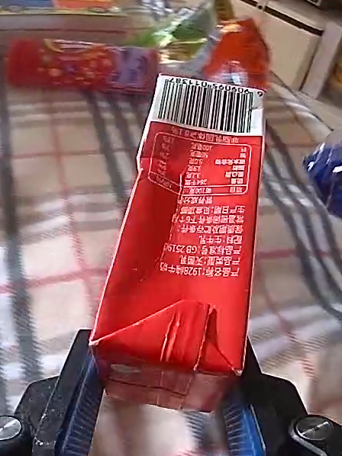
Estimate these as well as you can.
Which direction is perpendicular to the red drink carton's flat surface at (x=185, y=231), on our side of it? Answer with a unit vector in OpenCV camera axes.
x=0.03, y=-0.55, z=-0.84
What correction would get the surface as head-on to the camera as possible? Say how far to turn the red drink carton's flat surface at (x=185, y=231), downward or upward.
Turn it downward by 33°
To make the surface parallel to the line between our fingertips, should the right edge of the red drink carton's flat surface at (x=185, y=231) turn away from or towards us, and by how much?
Turn it away from us by 1°
